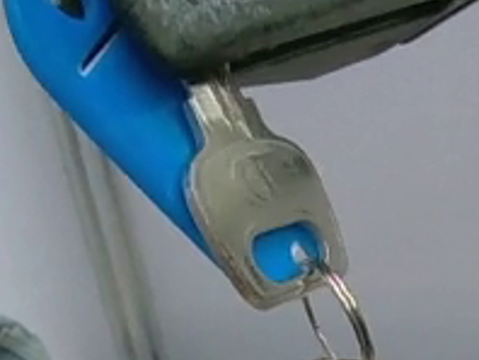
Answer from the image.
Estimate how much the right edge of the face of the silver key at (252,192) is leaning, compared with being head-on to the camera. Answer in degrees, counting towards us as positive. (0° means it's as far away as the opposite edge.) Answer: -39
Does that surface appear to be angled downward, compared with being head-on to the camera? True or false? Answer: false
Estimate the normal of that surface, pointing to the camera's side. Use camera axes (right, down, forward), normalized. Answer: [0.59, -0.26, -0.76]
